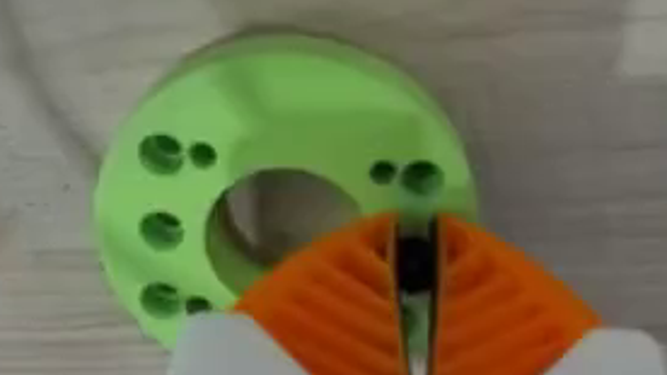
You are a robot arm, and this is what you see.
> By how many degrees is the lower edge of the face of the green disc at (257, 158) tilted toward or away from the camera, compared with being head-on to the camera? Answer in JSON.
{"direction": "away", "degrees": 20}
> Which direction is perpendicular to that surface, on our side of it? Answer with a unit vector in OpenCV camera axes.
[-0.06, 0.37, -0.93]
